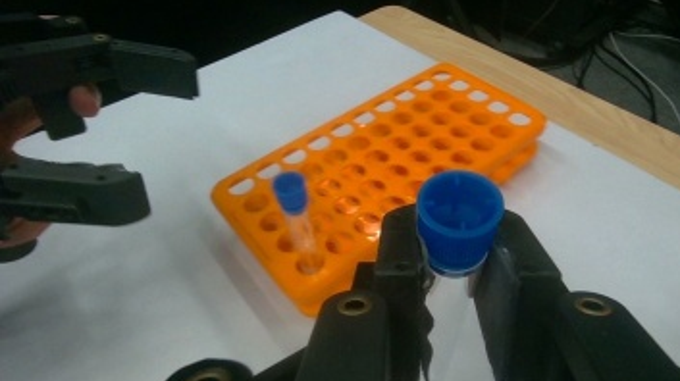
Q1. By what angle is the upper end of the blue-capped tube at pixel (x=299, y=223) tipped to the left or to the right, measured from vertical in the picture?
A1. left by 15°

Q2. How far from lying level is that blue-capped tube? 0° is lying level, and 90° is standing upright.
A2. 85°

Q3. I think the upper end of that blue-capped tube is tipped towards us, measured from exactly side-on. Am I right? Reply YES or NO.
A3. YES

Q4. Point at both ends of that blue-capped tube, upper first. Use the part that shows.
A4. (x=285, y=172) and (x=313, y=274)

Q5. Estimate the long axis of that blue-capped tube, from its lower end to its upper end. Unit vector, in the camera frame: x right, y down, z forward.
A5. [-0.08, -0.65, -0.76]

